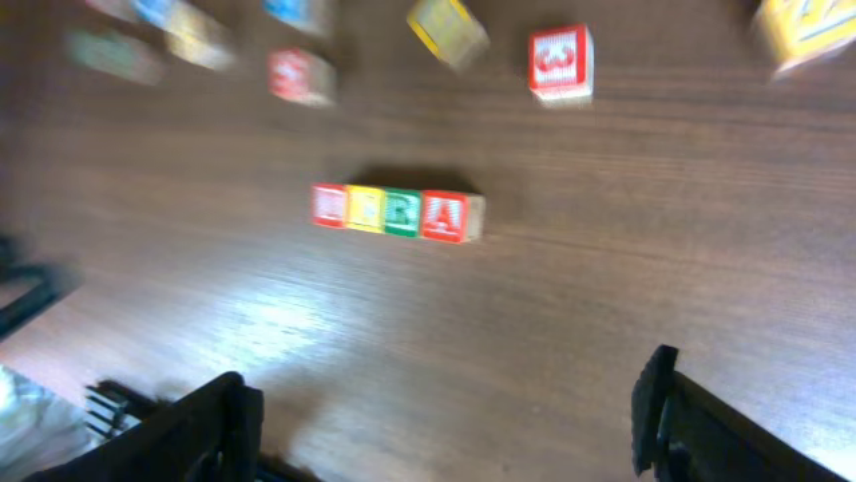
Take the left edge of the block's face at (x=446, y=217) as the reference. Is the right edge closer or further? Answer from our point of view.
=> closer
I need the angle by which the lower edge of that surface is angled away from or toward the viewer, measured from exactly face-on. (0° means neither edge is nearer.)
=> away by 3°
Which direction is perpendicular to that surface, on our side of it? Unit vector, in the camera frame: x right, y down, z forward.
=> (-0.45, 0.10, -0.89)
